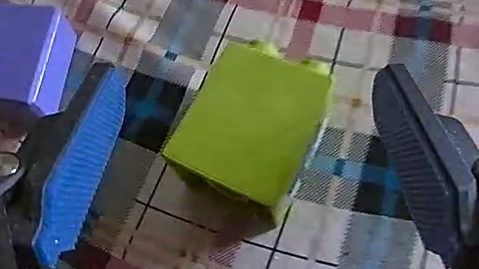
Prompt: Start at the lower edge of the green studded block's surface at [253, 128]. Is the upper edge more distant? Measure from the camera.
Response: yes

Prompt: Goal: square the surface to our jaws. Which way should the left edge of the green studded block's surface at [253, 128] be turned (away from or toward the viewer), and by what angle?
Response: turn it 5 deg toward the viewer

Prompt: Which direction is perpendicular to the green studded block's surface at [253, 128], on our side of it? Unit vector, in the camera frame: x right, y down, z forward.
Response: [-0.10, -0.32, -0.94]

